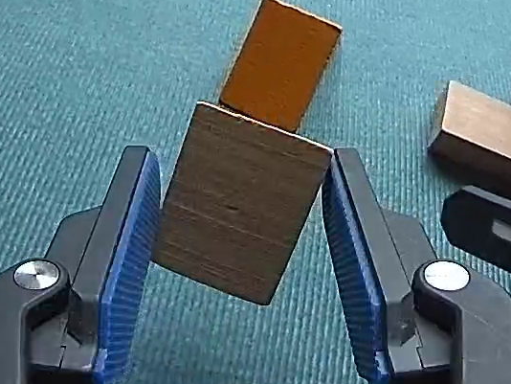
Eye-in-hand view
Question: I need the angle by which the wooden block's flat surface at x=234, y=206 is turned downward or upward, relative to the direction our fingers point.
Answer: 15 degrees up.

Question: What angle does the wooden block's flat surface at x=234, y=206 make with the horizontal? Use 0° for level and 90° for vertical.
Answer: 51 degrees.

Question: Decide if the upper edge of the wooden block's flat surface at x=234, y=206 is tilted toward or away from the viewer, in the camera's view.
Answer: Toward.

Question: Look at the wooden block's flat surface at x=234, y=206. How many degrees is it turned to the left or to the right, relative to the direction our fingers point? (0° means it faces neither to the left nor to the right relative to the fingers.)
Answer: 12 degrees left.

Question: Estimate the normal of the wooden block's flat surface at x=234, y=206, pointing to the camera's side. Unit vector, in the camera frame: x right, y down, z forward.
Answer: [-0.16, 0.30, -0.94]

